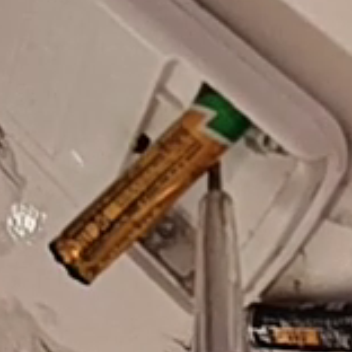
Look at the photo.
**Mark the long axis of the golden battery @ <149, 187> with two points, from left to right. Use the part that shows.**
<66, 268> and <233, 106>

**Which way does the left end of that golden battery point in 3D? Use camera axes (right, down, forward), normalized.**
(-0.71, 0.70, -0.05)

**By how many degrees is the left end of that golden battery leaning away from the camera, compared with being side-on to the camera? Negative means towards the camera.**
-1

